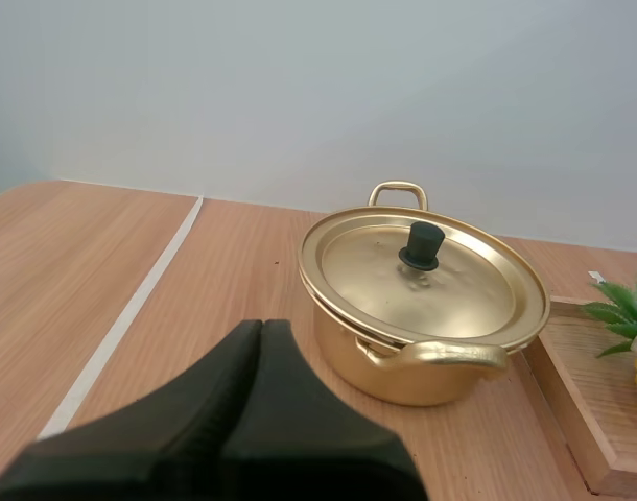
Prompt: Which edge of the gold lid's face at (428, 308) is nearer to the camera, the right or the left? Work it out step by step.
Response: Normal (right, down, forward): x=0.13, y=-0.83, z=-0.55
Result: left

